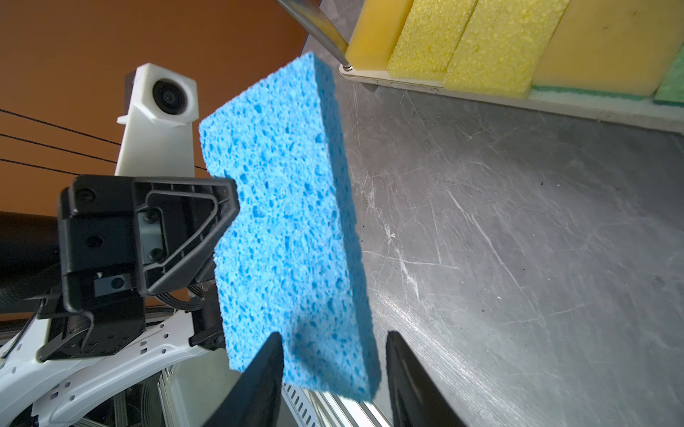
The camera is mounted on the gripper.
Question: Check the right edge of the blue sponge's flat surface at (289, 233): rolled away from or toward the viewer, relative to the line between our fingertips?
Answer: Toward the viewer

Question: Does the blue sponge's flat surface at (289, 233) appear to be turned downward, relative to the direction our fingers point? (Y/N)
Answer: N

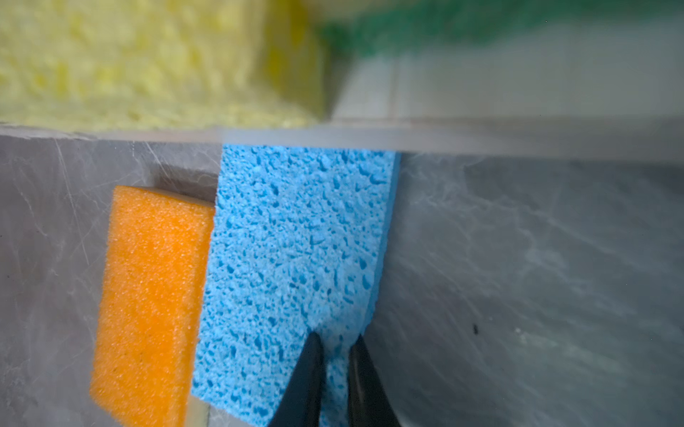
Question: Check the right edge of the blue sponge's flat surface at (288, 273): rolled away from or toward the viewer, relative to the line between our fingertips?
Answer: Toward the viewer

